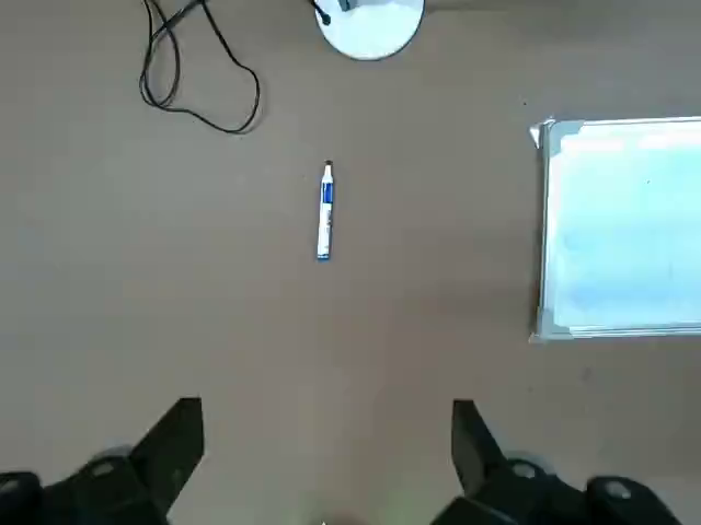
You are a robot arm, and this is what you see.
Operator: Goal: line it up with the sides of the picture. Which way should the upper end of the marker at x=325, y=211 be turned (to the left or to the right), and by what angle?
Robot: turn it left by 3 degrees
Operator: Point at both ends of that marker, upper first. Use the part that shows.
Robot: x=328, y=161 and x=323, y=260
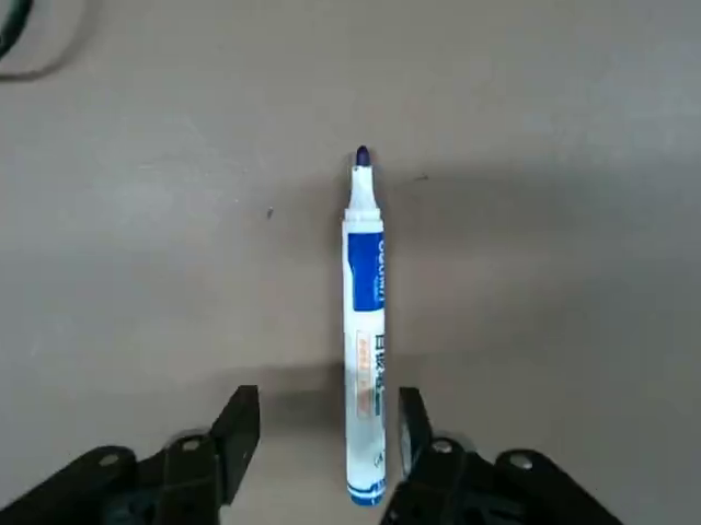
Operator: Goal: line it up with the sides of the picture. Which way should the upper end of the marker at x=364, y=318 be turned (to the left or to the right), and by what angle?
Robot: turn it right by 1 degree
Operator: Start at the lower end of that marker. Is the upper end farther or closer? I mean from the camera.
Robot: closer
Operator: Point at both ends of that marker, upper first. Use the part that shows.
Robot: x=361, y=147 and x=367, y=505
